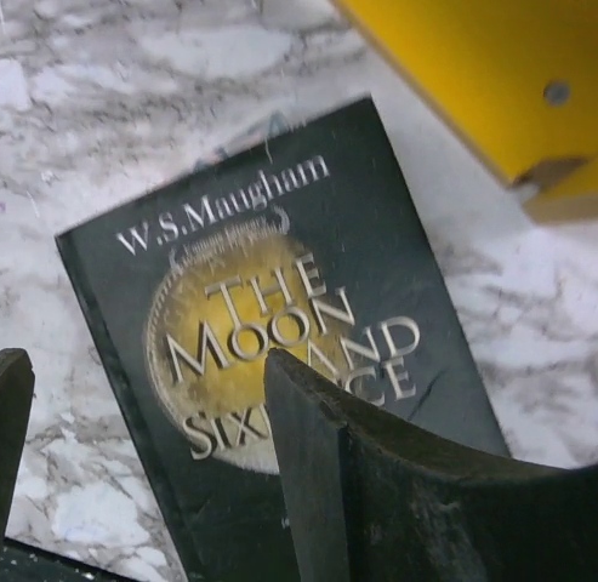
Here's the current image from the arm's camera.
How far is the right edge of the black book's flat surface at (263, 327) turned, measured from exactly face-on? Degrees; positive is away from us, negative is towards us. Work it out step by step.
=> Normal (right, down, forward): [0.00, 0.09, -1.00]
Result: -4
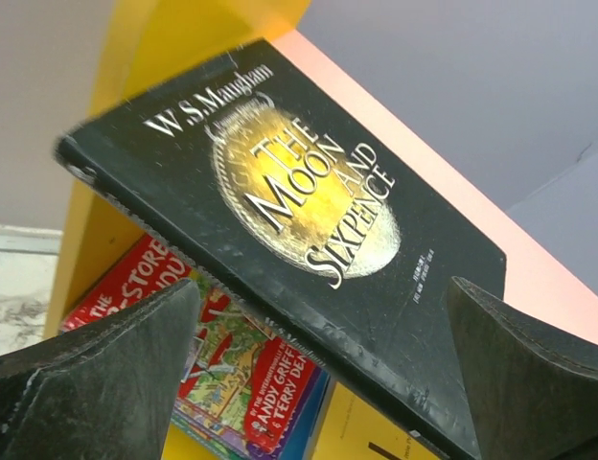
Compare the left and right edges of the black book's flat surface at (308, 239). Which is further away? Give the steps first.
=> Normal (right, down, forward): [0.48, -0.50, -0.72]
Result: Right
